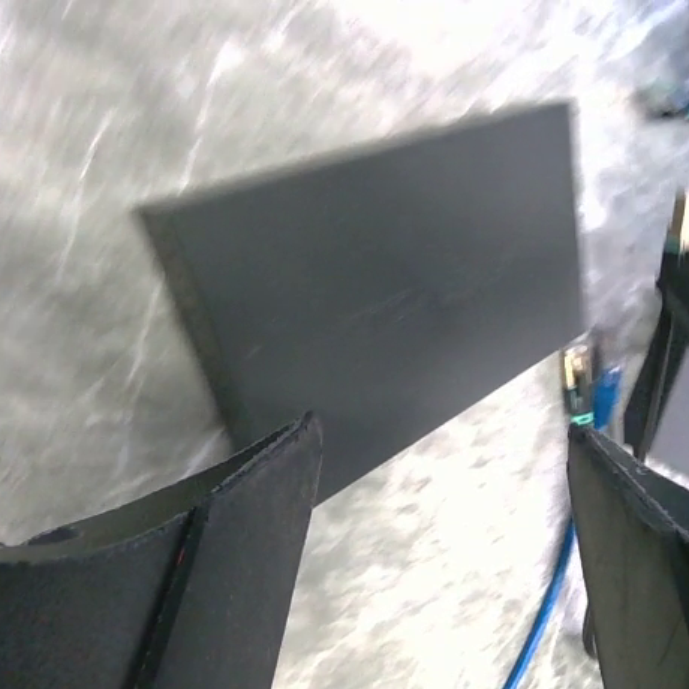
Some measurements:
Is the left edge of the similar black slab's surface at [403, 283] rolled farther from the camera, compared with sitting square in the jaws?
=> Nope.
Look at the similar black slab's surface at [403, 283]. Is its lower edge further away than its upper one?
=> Yep.
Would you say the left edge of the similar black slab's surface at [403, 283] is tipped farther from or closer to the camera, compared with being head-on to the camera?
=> Closer to the camera.
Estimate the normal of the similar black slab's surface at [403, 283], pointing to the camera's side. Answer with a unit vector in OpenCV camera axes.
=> [0.52, 0.23, -0.82]
